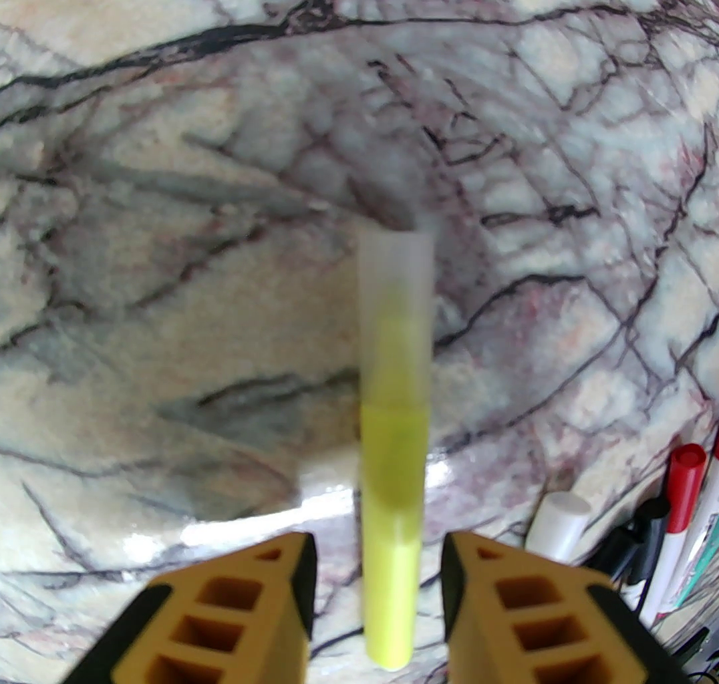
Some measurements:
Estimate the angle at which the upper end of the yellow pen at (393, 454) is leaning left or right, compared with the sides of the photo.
1° right.

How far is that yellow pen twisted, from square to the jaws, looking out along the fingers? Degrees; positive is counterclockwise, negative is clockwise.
0

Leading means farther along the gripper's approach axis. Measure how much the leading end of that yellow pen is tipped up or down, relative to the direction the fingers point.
71° up.

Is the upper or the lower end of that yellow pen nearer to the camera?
Upper.

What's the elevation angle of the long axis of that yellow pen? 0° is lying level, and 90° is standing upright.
5°.

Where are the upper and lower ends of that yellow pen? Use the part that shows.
(396, 228) and (387, 670)

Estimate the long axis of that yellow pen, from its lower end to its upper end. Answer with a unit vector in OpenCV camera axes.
(0.00, -0.98, -0.18)

